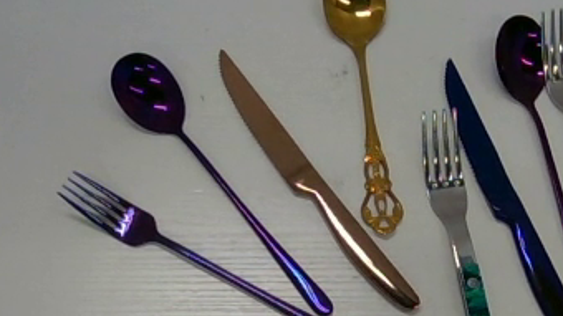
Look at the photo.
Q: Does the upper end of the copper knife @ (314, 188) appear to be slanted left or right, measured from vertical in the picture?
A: Left.
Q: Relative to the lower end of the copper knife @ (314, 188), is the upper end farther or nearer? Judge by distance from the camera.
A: Farther.
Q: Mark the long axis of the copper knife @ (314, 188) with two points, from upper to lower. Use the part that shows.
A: (213, 58) and (410, 311)
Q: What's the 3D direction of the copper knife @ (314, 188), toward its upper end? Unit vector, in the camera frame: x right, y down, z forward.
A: (-0.56, -0.71, 0.44)
